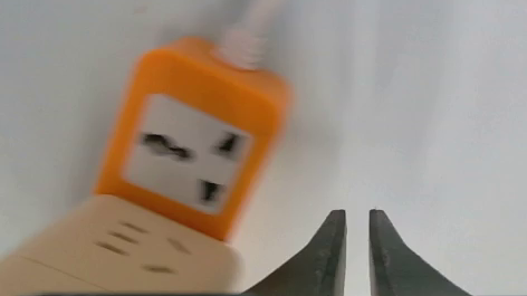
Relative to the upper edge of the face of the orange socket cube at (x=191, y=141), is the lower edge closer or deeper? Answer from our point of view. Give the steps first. Normal (right, down, forward): (-0.16, 0.22, -0.96)
Result: deeper
